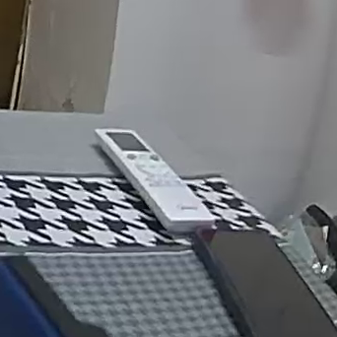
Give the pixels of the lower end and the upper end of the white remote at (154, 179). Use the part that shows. (203, 236) and (101, 124)
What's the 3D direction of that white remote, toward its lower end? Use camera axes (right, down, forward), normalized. x=0.48, y=0.44, z=-0.76
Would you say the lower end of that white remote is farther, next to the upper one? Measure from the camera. Nope.
